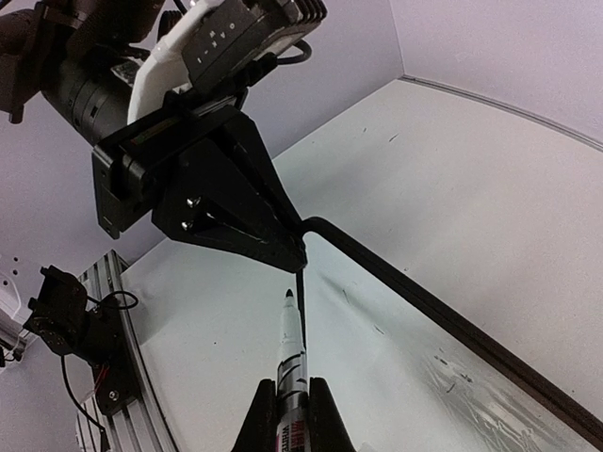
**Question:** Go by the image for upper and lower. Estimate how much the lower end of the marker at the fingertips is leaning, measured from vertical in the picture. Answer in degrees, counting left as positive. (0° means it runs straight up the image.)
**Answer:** 0

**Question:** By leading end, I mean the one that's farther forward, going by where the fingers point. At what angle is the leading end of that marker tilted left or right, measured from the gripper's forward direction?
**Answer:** 0°.

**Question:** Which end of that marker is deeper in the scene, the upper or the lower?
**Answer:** The upper end.

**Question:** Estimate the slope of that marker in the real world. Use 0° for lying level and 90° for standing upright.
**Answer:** 23°.

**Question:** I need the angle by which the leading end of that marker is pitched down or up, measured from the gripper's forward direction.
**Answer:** 4° down.

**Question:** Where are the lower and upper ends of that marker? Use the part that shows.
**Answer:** [293, 451] and [292, 289]

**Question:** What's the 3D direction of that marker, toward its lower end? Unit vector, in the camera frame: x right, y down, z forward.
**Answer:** x=0.03, y=0.38, z=-0.93

